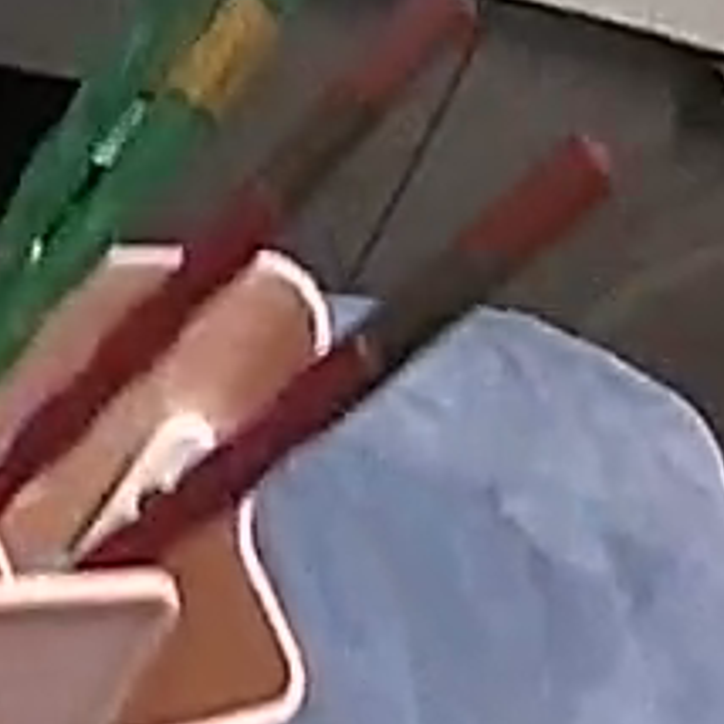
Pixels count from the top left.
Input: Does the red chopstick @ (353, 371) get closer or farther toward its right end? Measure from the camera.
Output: Closer
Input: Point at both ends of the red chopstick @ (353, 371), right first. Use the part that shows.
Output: (603, 149) and (91, 582)
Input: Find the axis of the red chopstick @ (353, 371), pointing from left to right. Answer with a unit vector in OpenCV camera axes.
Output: (0.77, -0.60, -0.21)
